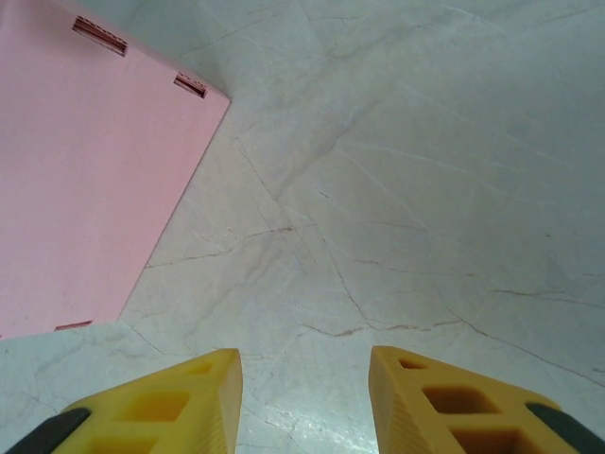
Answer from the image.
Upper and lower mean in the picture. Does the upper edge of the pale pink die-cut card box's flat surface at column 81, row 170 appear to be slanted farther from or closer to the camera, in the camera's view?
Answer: closer to the camera
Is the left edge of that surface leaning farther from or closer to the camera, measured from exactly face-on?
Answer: closer to the camera
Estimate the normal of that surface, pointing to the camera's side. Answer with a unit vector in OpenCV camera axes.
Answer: x=0.74, y=0.57, z=-0.36
